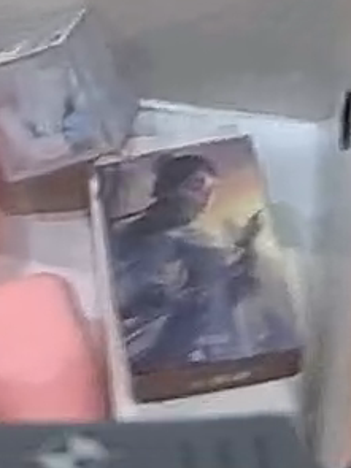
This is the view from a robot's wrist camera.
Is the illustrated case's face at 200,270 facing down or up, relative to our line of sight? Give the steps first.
Normal (right, down, forward): x=-0.01, y=-0.50, z=-0.87
Result: up
